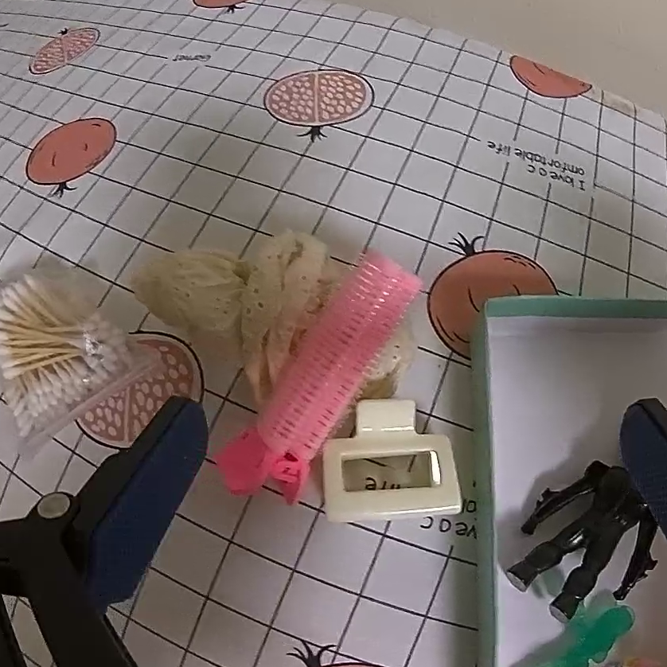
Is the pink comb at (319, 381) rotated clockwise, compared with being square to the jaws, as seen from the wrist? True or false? True.
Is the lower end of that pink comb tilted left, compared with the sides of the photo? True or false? True.
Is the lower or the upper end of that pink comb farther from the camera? Lower.
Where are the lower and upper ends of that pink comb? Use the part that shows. (243, 499) and (396, 262)
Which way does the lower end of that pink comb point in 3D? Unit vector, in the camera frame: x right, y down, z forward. x=-0.54, y=0.83, z=0.15
